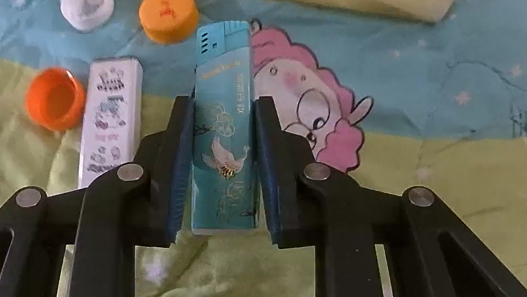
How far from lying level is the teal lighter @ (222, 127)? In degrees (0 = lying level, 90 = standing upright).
4°
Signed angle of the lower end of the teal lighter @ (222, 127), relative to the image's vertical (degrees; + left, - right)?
0
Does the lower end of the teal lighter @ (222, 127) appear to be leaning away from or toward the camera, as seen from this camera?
toward the camera
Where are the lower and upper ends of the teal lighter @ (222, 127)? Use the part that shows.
(223, 233) and (222, 21)
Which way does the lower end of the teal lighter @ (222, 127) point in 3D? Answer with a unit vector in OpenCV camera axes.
[0.05, 0.98, -0.20]
